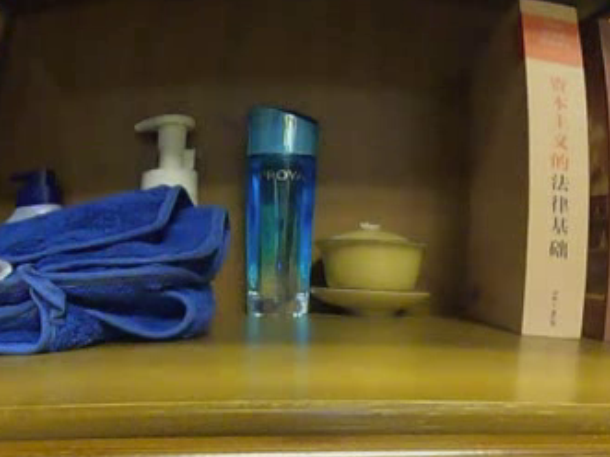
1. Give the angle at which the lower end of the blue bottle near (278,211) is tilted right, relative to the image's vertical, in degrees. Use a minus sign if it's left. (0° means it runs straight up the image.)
-1
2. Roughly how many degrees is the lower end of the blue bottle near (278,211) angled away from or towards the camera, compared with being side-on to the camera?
towards the camera by 3°
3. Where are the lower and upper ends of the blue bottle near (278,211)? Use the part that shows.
(278,318) and (280,105)
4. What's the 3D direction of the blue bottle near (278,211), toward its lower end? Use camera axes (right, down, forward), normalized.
[-0.01, 1.00, -0.02]
